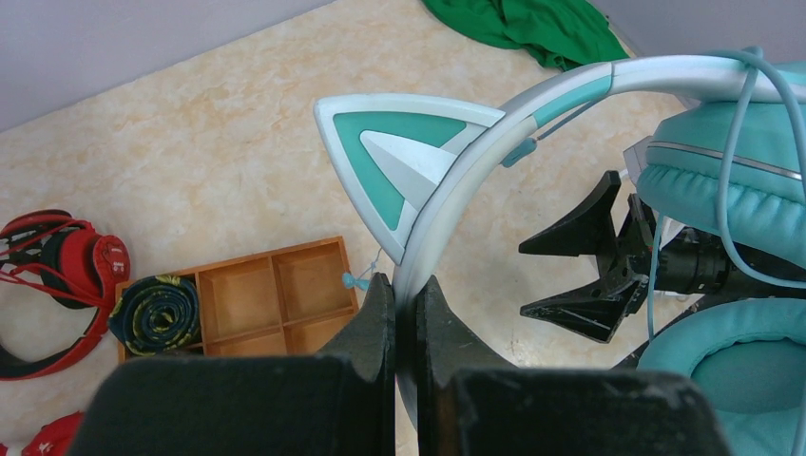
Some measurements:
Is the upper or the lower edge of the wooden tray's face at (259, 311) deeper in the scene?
The upper edge.
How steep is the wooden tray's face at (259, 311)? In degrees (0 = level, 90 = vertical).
0°.
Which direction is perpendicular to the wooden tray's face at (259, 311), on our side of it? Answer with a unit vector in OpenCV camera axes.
[0.07, -0.33, -0.94]
